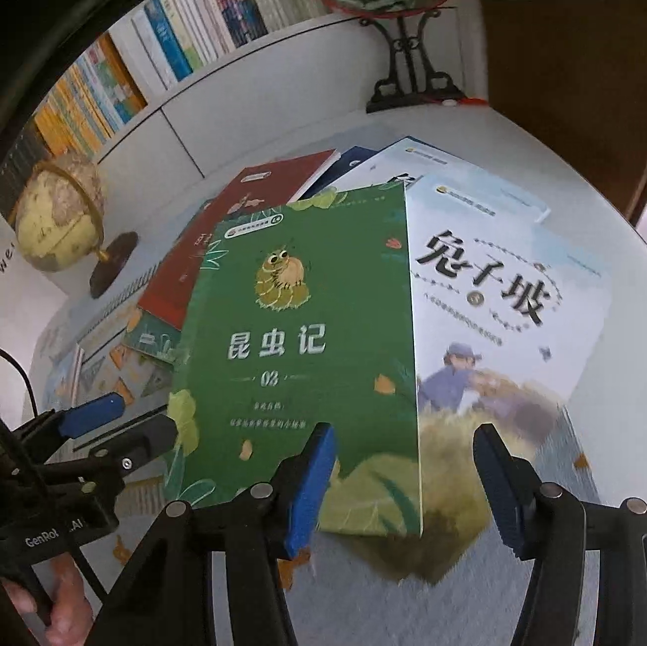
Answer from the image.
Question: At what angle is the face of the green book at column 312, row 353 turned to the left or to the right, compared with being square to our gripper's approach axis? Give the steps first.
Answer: Normal (right, down, forward): [-0.34, -0.42, -0.84]
Fingers: [0.24, -0.16, 0.96]
Result: 8 deg left

